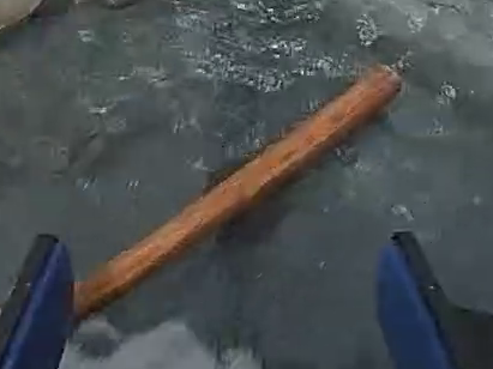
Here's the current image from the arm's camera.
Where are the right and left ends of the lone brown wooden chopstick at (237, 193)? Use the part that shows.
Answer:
(399, 74) and (72, 308)
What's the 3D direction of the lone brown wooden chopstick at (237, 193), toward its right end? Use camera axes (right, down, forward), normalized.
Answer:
(0.77, -0.55, 0.32)
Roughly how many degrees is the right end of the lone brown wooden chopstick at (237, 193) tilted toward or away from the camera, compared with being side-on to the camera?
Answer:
away by 19°
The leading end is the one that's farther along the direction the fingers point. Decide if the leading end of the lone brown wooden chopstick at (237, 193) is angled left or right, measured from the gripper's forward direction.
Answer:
right
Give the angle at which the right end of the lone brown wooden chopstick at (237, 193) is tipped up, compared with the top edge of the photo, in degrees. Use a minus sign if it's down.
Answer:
36
